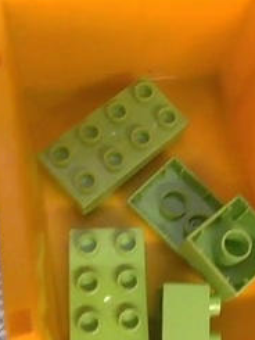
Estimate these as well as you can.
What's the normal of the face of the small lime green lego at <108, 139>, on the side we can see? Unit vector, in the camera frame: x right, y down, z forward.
(0.06, -0.32, -0.95)
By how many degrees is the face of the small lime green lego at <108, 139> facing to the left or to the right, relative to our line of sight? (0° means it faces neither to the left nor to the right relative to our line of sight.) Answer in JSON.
{"direction": "right", "degrees": 2}
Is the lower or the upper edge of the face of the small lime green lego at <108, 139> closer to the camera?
lower
